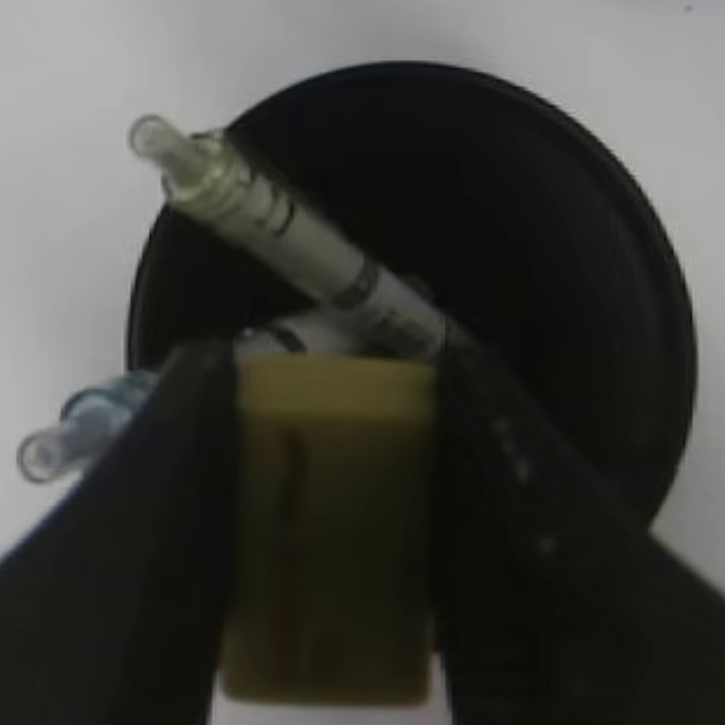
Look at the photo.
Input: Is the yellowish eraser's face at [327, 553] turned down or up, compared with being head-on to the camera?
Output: Down.
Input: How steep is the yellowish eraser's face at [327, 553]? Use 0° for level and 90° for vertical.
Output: 15°.
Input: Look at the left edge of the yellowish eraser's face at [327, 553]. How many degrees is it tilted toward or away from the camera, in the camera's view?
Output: 2° toward.
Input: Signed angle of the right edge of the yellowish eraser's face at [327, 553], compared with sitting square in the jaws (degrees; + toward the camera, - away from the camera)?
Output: -1
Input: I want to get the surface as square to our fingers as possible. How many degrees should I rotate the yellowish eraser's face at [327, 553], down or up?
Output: Turn it 18° down.
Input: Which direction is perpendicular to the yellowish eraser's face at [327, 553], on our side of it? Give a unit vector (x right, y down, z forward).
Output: (0.06, 0.25, -0.97)
